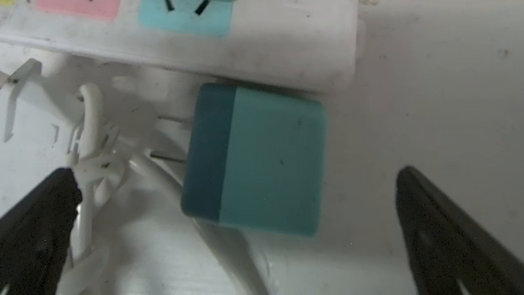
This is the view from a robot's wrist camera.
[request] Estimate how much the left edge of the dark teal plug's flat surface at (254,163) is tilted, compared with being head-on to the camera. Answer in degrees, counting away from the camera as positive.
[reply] 2
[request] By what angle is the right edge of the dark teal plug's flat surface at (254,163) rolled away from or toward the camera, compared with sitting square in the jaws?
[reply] Toward the camera by 5°.
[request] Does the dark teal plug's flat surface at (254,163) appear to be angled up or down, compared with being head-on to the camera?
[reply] Down.
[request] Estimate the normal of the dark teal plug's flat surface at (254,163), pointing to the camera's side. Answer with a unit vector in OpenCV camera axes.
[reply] x=-0.01, y=0.14, z=-0.99
